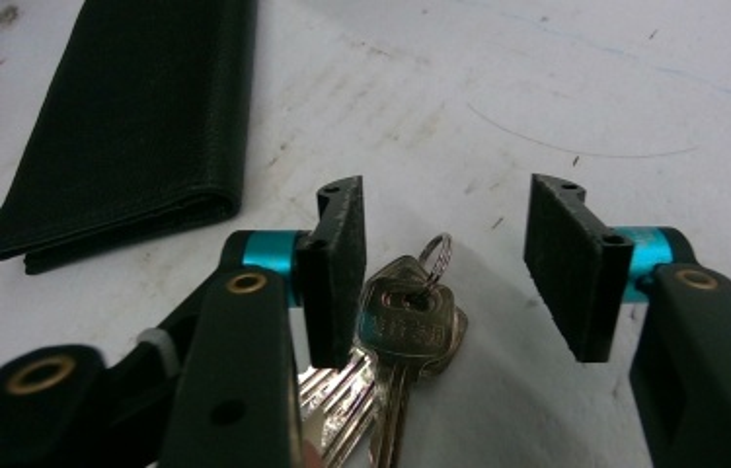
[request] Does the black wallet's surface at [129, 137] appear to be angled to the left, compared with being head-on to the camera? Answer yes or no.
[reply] Yes
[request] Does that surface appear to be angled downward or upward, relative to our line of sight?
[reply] Up
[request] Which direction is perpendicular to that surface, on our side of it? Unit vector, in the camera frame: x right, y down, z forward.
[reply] (-0.33, -0.45, -0.83)
